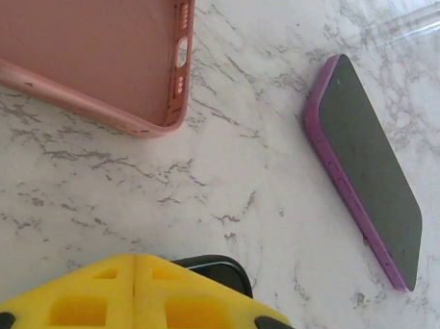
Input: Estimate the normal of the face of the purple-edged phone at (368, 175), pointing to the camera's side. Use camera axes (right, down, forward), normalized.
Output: [0.77, -0.14, -0.62]
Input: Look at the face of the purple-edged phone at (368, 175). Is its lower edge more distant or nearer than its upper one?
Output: Nearer.
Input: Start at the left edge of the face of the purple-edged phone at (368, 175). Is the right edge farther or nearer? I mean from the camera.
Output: Farther.
